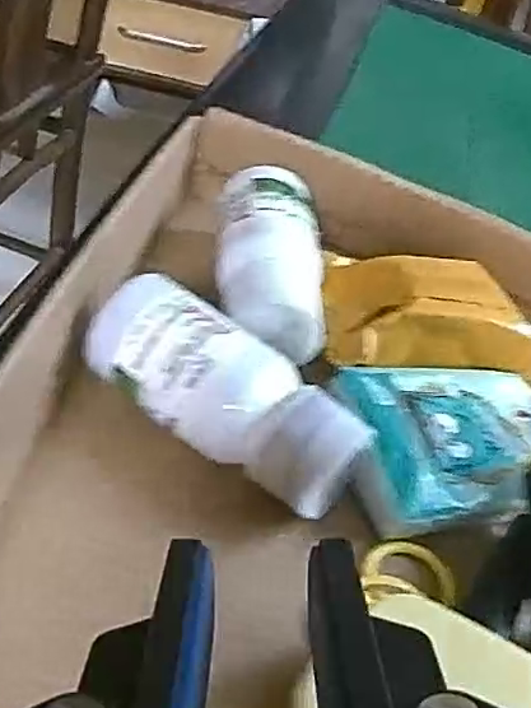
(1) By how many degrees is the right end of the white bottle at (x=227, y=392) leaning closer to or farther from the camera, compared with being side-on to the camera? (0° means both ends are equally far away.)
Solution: 15 deg closer to the camera
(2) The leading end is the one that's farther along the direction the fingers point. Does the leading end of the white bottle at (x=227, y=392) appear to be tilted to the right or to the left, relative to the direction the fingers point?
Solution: to the left
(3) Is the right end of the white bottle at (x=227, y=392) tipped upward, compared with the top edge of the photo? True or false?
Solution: false
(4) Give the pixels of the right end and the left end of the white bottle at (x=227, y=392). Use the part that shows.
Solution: (x=349, y=482) and (x=105, y=301)
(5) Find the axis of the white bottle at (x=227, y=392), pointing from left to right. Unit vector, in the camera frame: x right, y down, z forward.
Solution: x=0.79, y=0.56, z=-0.24
